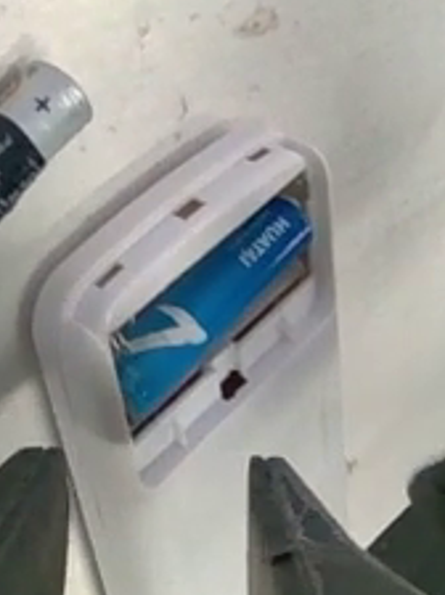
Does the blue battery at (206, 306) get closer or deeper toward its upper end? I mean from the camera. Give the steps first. Ends: upper (301, 208); lower (111, 403)
Axis, lower to upper (right, down, forward): [0.60, -0.63, 0.49]
Result: Deeper
